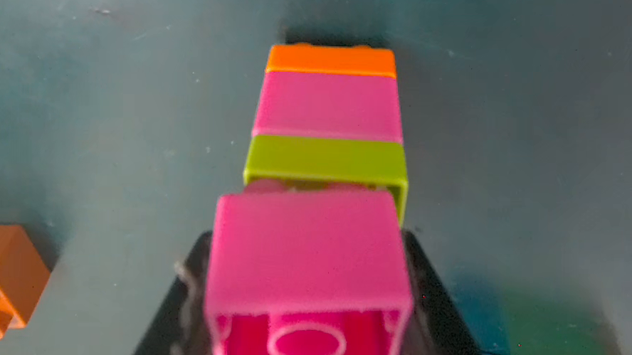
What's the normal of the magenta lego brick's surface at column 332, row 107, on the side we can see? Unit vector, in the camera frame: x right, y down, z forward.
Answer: (0.06, -0.66, -0.75)
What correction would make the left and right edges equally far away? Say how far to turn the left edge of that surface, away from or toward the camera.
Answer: Turn it 7° away from the camera.
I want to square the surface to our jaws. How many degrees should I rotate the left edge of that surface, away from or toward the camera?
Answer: Turn it 2° away from the camera.
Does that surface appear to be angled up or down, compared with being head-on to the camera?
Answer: Up.
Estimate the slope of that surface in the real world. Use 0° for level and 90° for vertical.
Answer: 88°.
